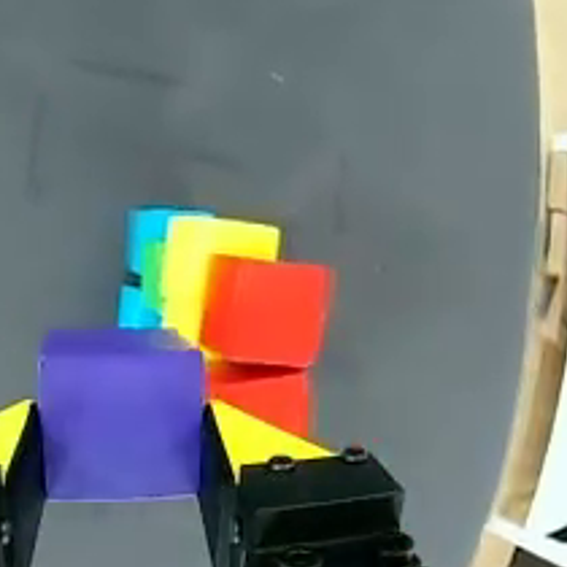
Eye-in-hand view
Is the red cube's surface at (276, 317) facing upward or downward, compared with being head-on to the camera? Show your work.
Normal (right, down, forward): (0.41, 0.10, -0.91)
Result: downward
